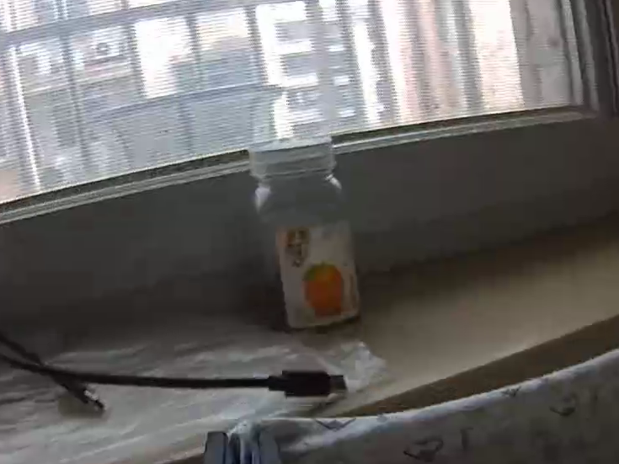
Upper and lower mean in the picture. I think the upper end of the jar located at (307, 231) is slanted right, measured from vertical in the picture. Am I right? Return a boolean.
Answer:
False
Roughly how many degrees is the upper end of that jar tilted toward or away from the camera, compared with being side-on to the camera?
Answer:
2° away
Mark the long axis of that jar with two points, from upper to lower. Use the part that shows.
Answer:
(290, 138) and (324, 325)
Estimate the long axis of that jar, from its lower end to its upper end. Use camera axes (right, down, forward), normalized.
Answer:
x=-0.18, y=-0.98, z=0.03
